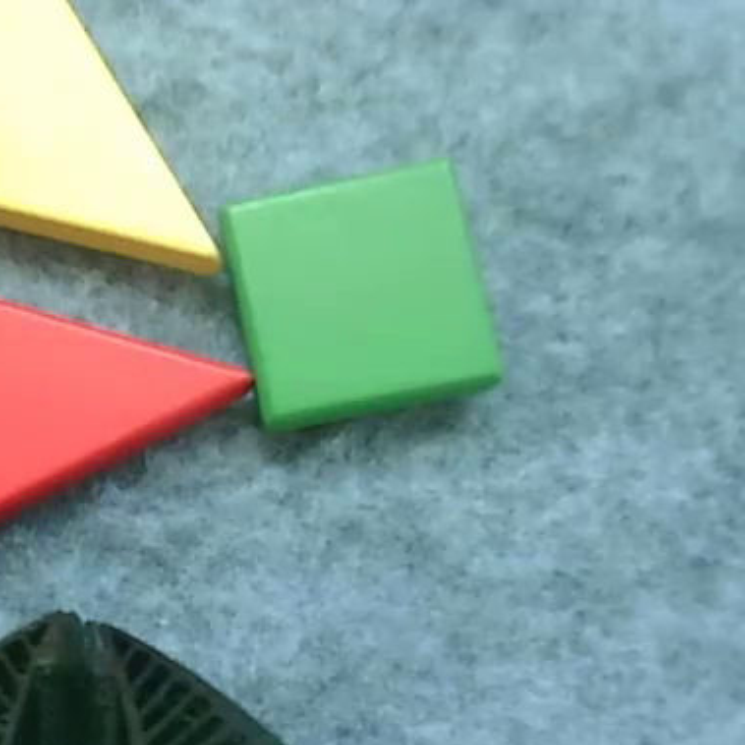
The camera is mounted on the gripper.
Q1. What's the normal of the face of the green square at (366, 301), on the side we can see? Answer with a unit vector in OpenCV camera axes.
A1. x=0.17, y=-0.25, z=-0.95

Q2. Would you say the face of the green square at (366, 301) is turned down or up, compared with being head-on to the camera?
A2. up

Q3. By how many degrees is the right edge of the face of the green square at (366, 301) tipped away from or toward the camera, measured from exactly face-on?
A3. away by 10 deg

